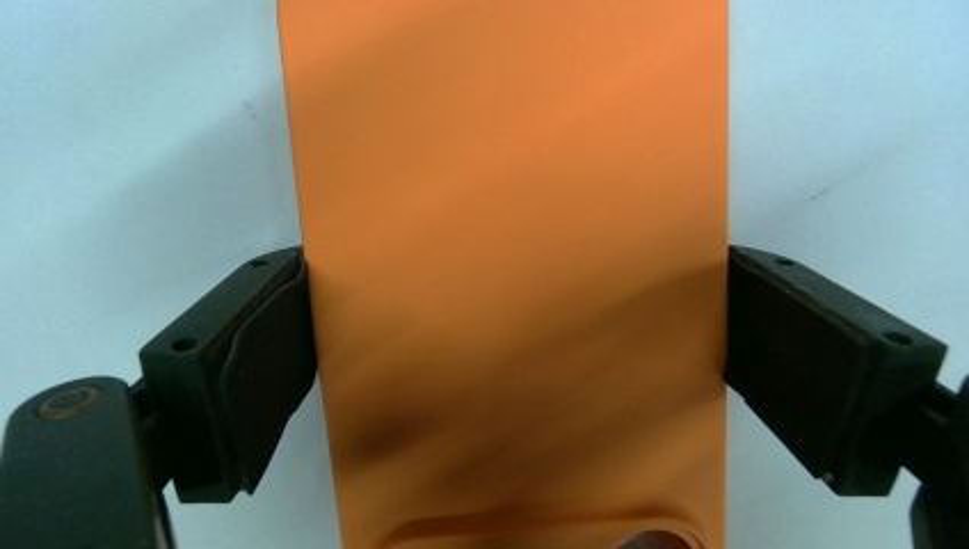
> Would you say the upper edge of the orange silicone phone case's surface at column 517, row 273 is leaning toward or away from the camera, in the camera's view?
Toward
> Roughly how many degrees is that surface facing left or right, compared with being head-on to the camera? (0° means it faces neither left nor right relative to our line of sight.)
Right by 4 deg
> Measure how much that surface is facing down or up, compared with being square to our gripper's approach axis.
Up by 8 deg
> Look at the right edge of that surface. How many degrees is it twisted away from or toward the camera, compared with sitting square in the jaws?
0 deg
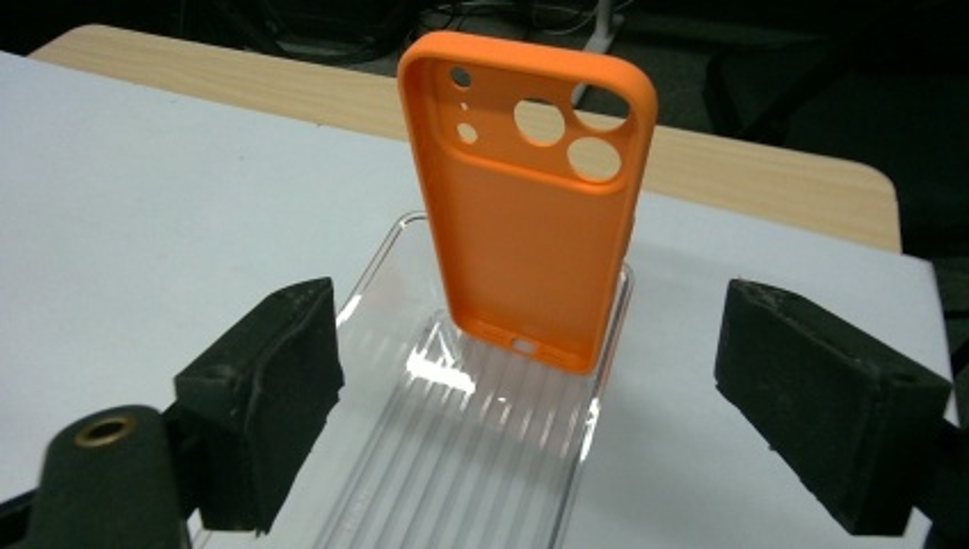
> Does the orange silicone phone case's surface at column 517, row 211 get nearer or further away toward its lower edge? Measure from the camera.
Further away
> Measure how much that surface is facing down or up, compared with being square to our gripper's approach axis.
Down by 34 deg
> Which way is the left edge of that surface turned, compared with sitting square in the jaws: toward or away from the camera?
Away
